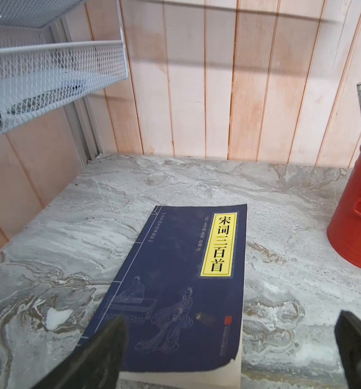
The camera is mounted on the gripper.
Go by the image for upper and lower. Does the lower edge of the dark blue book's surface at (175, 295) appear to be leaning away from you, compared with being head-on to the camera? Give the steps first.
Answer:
Normal (right, down, forward): (-0.14, -0.83, -0.53)
Result: nope
